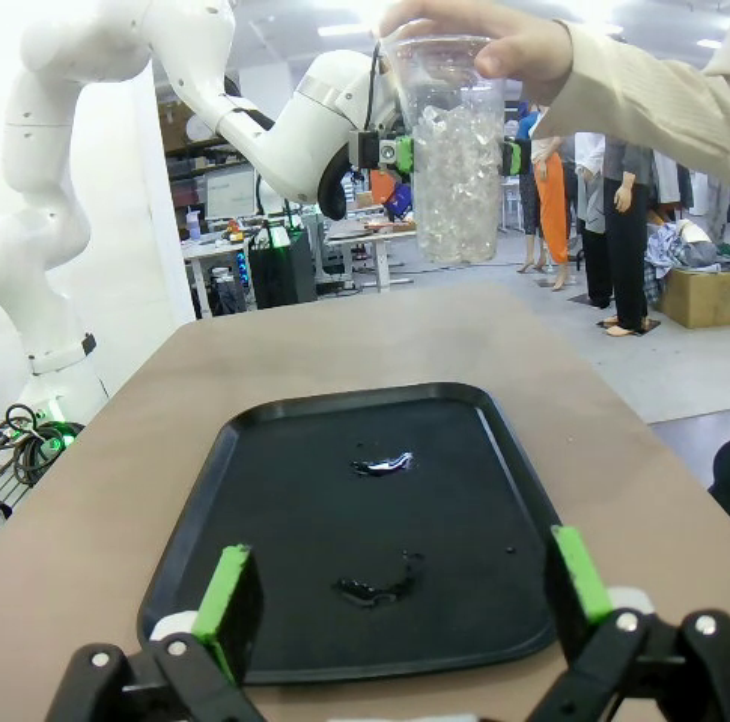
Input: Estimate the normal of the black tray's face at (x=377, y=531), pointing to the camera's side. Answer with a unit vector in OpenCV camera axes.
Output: x=-0.15, y=-0.92, z=-0.35
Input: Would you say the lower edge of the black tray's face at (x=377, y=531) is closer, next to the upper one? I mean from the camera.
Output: yep
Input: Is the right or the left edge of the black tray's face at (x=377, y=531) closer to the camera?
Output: right
